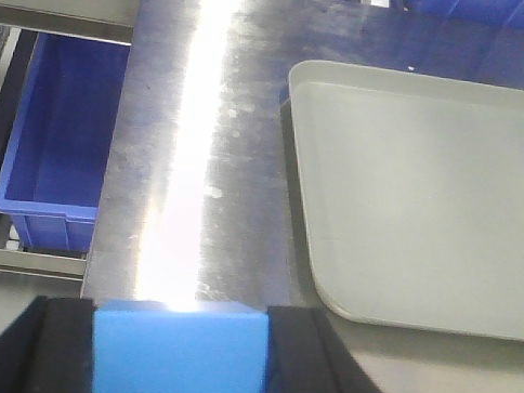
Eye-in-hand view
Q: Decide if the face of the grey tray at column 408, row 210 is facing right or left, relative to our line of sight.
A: right
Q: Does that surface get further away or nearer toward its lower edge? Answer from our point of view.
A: nearer
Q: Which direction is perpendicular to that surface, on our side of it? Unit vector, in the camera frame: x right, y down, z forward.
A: (0.26, -0.63, -0.73)
